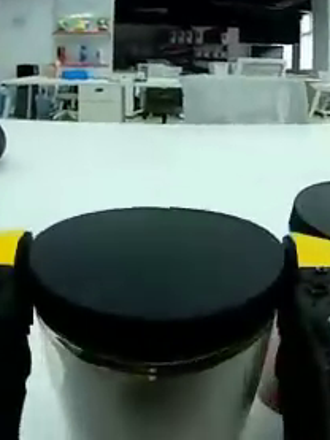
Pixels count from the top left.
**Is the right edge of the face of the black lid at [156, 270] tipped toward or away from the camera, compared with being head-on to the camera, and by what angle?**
away by 1°

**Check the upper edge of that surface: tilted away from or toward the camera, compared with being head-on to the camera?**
away

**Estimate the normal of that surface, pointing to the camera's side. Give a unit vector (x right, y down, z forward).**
[0.02, -0.89, -0.46]

